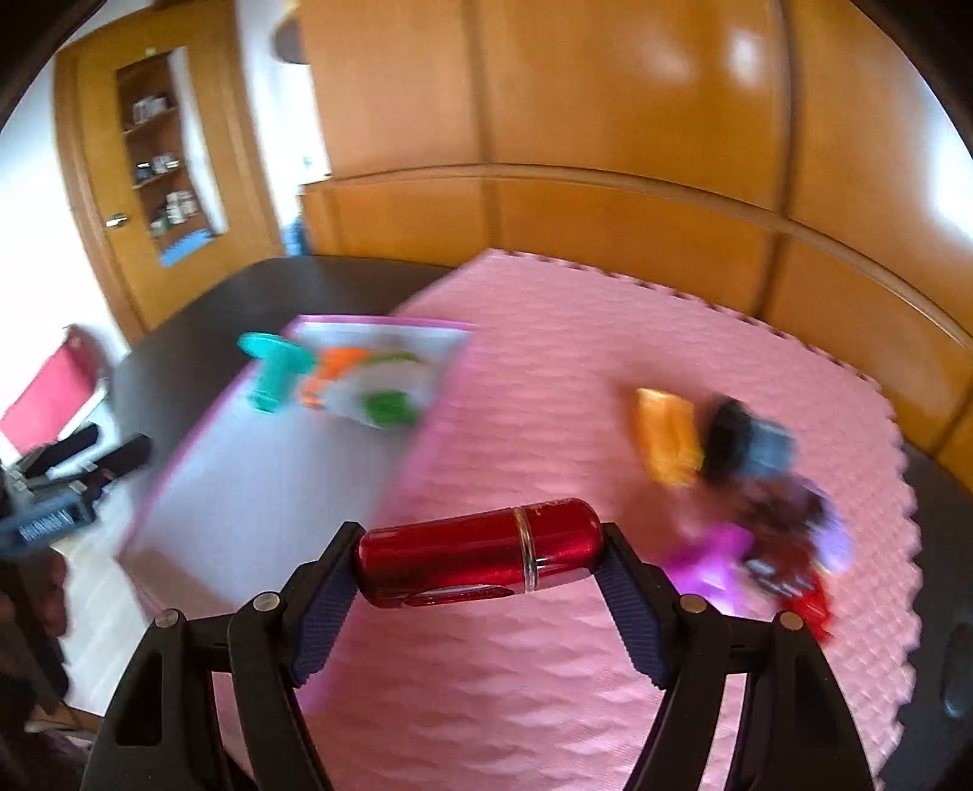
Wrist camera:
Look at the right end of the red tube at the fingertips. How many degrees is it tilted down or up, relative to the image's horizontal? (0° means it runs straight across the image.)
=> 11° up
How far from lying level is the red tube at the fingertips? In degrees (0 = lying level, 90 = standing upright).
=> 0°
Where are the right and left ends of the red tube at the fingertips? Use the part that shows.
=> column 601, row 529 and column 356, row 577
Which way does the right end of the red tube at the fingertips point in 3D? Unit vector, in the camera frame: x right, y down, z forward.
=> x=0.98, y=-0.17, z=0.11
